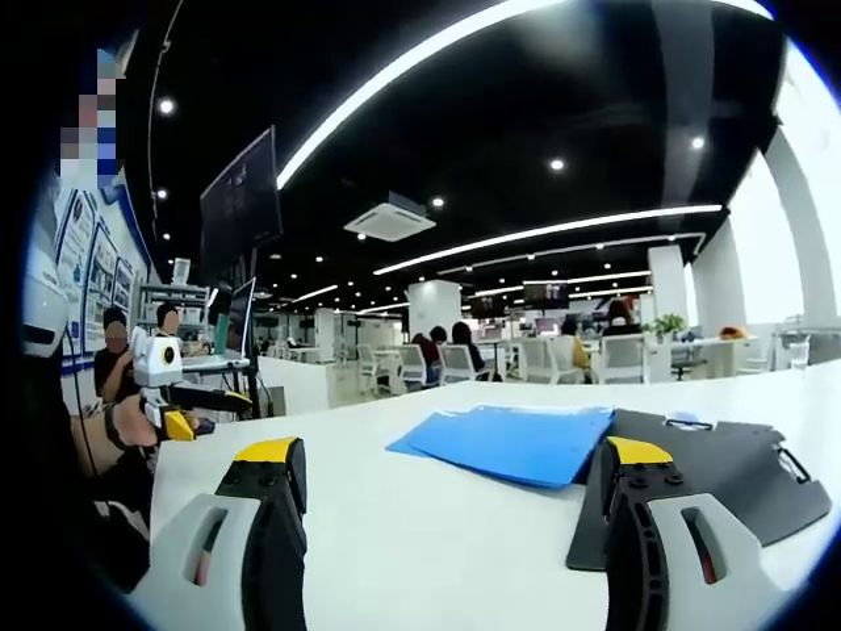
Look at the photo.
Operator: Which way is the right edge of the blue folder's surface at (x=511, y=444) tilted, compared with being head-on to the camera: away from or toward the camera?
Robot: toward
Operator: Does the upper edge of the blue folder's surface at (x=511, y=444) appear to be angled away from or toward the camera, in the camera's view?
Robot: away
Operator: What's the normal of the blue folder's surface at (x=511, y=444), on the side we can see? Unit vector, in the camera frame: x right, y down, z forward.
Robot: x=-0.20, y=-0.98, z=0.03
